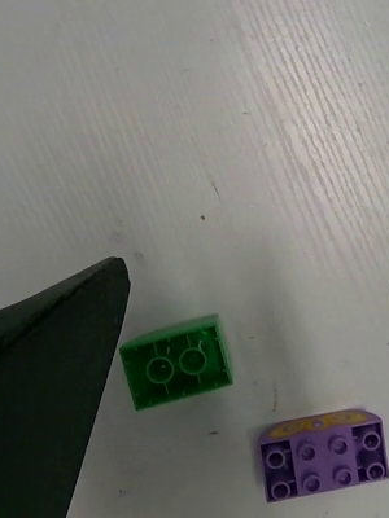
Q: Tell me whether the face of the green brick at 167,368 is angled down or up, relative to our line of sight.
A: Down
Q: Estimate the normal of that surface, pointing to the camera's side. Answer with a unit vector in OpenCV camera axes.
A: x=-0.01, y=0.08, z=-1.00
